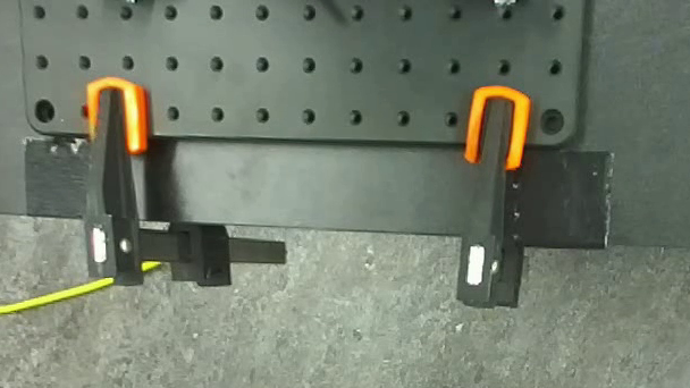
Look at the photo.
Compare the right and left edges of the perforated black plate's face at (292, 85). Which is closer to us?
the right edge
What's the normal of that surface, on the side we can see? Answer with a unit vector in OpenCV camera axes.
x=-0.31, y=-0.02, z=-0.95
